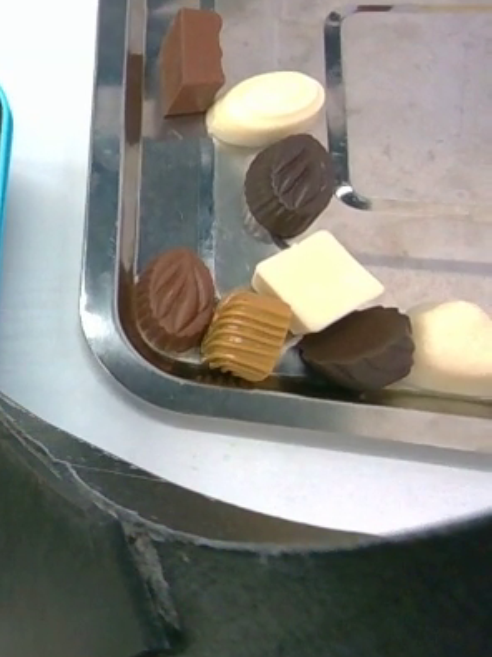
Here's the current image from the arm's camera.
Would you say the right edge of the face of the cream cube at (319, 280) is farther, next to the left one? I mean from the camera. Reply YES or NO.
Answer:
YES
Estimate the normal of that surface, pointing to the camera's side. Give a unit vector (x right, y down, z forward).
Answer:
(0.33, -0.29, -0.90)
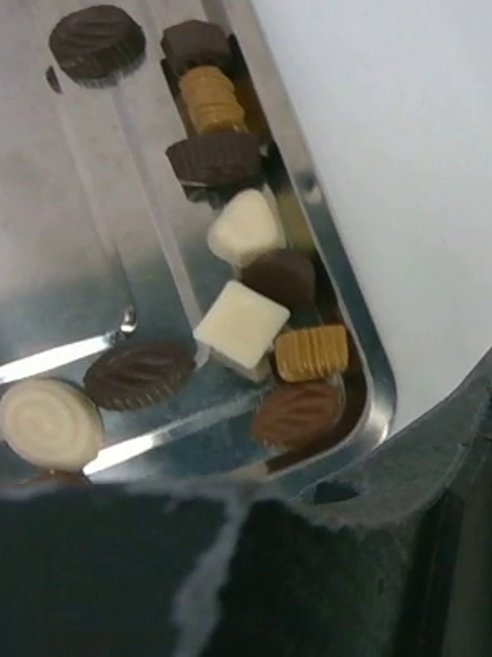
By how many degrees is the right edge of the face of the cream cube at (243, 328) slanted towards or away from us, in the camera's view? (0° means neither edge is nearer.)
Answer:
5 degrees towards
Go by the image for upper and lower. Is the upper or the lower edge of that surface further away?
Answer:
upper
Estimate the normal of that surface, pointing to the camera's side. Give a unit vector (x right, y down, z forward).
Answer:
(-0.09, -0.20, -0.98)
